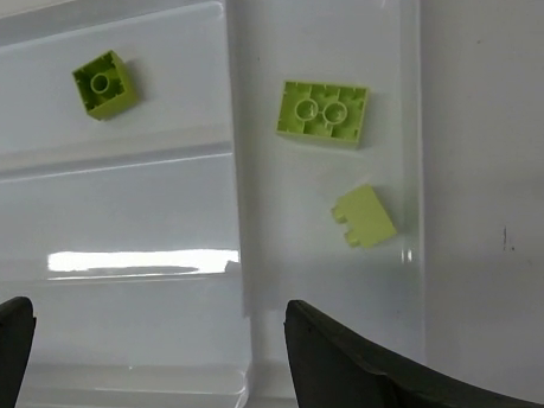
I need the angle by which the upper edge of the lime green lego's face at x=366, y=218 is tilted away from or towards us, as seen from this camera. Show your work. Normal (right, down, forward): x=-0.11, y=-0.07, z=-0.99
Result: 2° away from us
